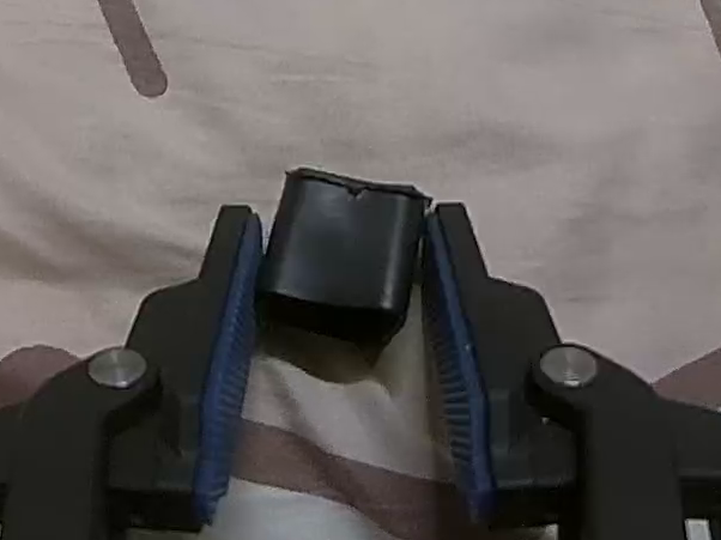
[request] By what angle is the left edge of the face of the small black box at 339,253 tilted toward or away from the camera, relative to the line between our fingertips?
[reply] toward the camera by 1 deg
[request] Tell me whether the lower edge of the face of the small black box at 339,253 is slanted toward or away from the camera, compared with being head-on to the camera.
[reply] toward the camera
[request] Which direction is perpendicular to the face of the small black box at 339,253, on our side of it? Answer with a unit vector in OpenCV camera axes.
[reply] x=0.06, y=-0.29, z=-0.95
